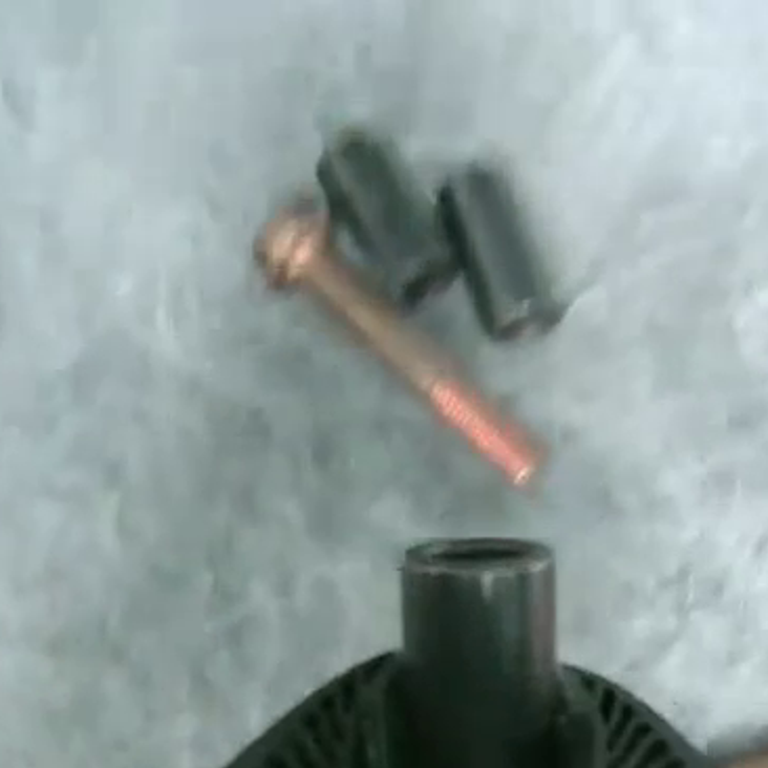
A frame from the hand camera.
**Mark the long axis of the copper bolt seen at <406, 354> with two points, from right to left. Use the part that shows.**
<534, 474> and <267, 225>

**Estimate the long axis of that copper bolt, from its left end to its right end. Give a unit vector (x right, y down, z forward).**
[0.71, 0.66, -0.24]

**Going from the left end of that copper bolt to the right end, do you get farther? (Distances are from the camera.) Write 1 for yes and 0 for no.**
0

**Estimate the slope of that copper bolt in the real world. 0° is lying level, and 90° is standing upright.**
1°.

